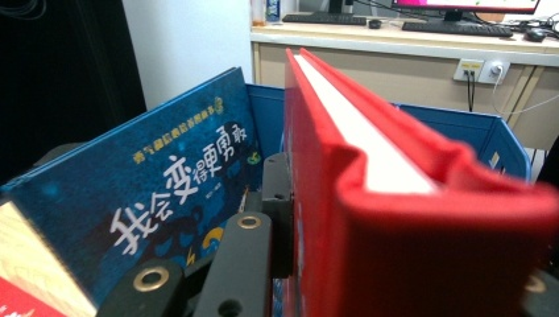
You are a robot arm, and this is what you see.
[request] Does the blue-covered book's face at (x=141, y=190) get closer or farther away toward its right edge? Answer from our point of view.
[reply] farther away
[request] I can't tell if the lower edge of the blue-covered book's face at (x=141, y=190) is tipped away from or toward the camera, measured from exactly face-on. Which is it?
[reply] away from the camera
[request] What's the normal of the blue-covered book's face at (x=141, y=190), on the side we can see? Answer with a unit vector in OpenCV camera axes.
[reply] [0.90, 0.07, -0.42]
